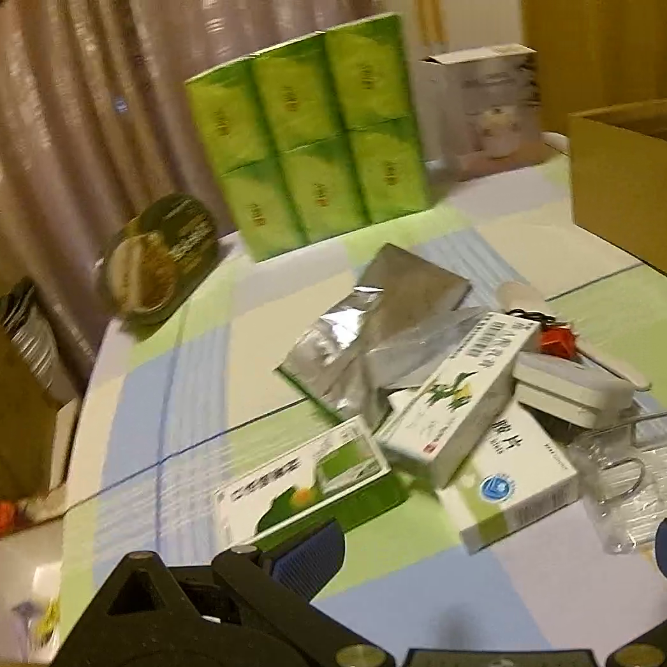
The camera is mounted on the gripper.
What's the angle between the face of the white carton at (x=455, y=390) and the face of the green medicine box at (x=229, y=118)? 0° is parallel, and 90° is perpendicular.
86 degrees
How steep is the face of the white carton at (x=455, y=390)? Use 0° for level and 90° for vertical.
1 degree
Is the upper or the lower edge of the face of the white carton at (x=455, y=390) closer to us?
lower
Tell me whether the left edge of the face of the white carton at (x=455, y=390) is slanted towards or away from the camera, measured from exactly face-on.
away
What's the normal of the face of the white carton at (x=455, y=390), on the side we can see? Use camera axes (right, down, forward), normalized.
x=-0.32, y=-0.79, z=-0.52
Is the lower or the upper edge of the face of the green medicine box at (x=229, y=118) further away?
lower
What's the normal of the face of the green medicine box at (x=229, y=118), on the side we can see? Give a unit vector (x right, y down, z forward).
x=0.03, y=0.60, z=-0.80
